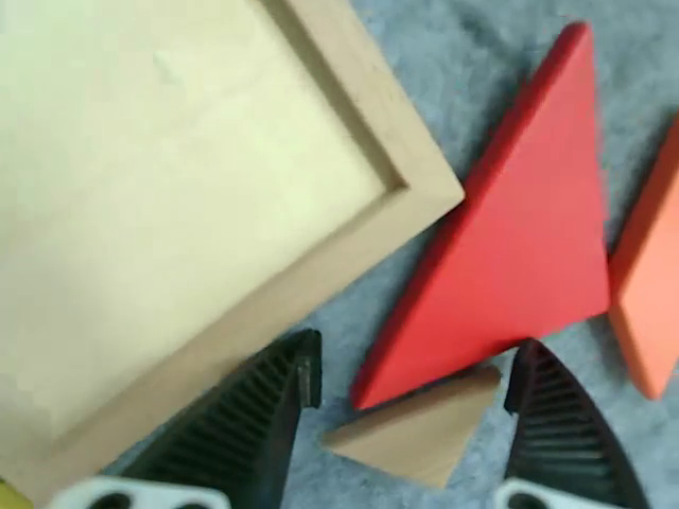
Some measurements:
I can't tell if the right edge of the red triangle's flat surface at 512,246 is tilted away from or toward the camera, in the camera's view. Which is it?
away from the camera
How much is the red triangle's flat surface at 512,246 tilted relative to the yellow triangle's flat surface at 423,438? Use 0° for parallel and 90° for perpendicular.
5°
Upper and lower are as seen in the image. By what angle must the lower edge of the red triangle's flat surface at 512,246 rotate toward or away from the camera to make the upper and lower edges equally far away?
turn it 21° toward the camera
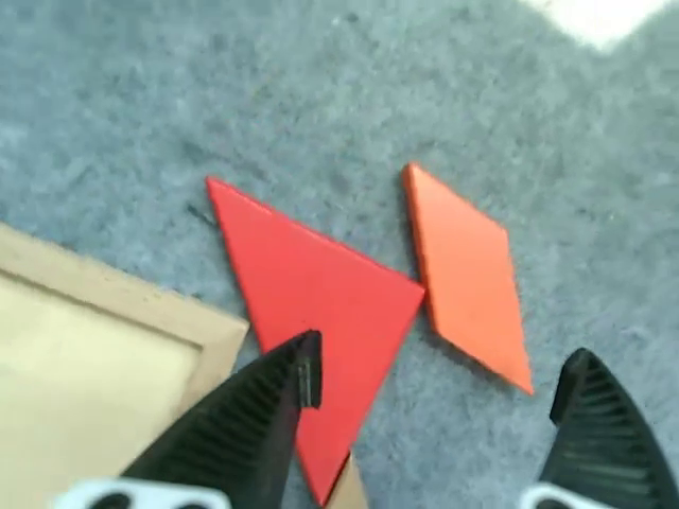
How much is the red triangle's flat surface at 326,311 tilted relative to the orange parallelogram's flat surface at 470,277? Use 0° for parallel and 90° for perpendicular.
5°
